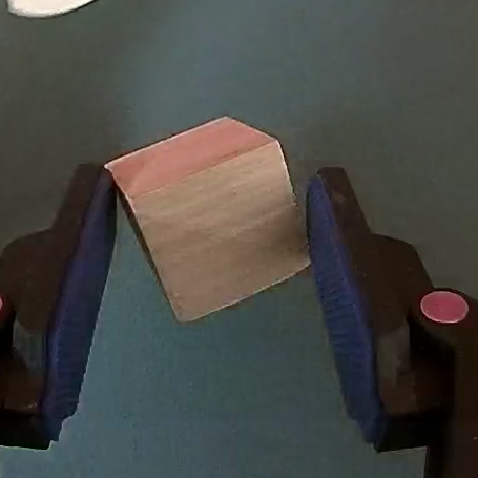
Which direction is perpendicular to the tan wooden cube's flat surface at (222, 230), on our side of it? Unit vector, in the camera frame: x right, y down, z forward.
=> (0.34, 0.42, -0.84)
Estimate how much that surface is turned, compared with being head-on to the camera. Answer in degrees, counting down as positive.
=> 25
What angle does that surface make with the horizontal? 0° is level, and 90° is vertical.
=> 61°
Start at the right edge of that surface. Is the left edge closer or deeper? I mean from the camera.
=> closer
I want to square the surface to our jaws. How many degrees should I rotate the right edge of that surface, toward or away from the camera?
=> turn it 17° toward the camera
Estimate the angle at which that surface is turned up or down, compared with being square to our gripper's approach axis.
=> 9° up
